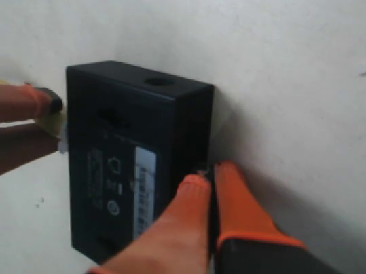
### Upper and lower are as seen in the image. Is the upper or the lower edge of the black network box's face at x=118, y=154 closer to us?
Upper

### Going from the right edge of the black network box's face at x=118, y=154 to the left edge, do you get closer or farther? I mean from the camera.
Farther

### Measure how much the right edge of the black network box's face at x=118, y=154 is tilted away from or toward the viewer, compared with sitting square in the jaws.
33 degrees toward

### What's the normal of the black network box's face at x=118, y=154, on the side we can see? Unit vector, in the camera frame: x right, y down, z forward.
[-0.61, 0.29, -0.73]

